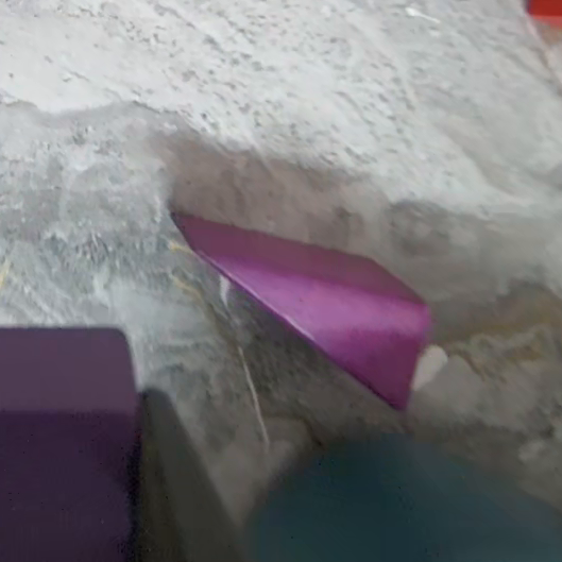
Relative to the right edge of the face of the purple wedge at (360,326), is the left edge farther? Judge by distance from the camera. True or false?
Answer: false
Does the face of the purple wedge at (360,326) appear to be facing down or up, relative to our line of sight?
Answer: down
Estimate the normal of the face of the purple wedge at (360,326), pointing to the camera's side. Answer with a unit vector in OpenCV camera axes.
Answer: [0.32, 0.37, -0.87]
